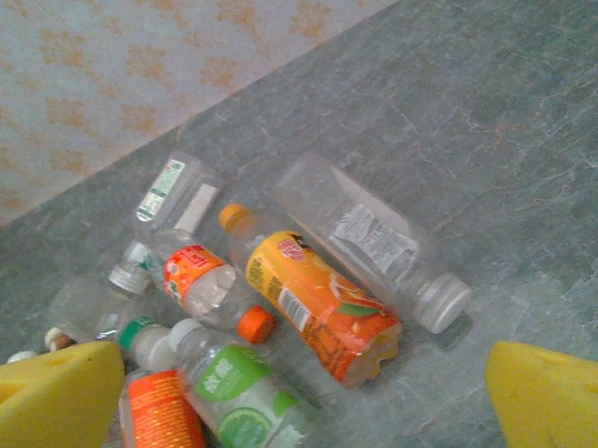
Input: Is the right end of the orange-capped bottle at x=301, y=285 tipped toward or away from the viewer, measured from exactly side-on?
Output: toward
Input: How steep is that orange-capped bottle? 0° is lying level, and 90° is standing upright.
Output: 1°
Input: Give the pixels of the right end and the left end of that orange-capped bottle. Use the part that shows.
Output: x=384, y=367 and x=224, y=209
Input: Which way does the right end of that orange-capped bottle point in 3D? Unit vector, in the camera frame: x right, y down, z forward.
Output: [0.61, 0.50, -0.61]
